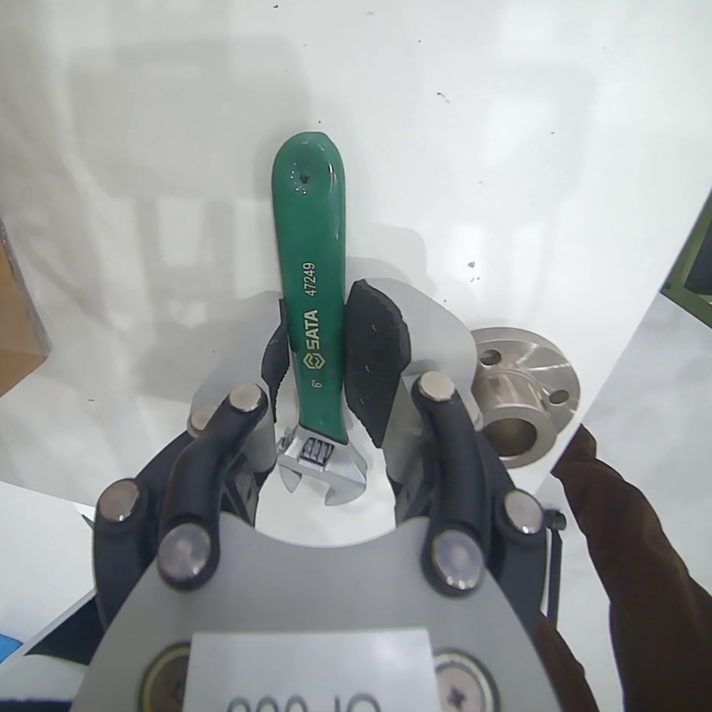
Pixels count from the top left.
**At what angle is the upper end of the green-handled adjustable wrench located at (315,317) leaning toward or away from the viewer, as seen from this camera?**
38° toward the viewer

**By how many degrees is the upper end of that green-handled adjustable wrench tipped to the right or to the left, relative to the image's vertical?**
2° to the left

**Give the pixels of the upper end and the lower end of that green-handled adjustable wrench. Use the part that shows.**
(307,132) and (322,505)

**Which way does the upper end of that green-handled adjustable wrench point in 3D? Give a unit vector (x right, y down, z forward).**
[0.02, -0.81, -0.58]

